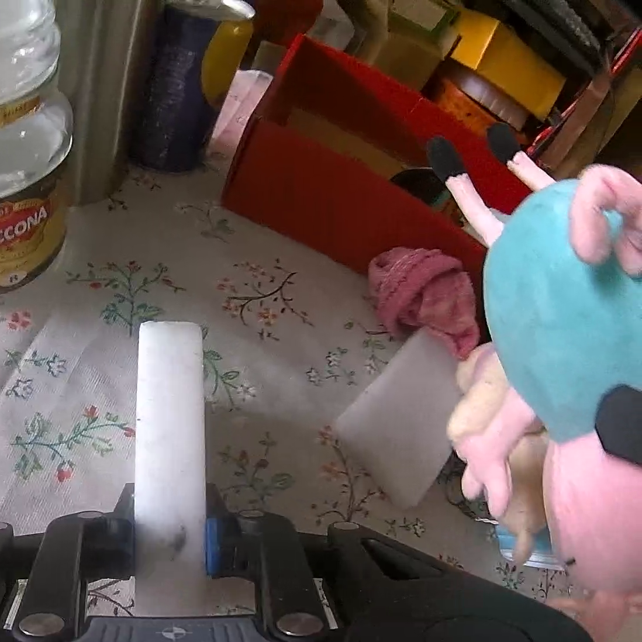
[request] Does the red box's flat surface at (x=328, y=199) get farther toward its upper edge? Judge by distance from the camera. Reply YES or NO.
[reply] NO
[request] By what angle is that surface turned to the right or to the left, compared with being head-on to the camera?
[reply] 9 degrees left
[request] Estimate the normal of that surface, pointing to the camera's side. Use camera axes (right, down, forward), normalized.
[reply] [-0.18, 0.77, -0.61]
